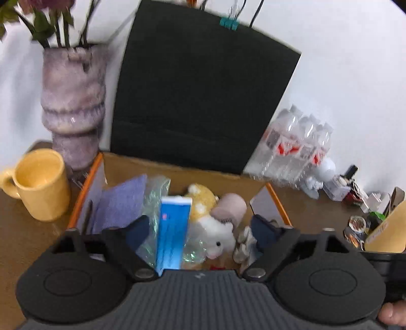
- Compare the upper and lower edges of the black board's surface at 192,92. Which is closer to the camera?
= upper
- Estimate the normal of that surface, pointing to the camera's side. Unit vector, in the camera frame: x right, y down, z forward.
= (0.10, 0.60, -0.79)
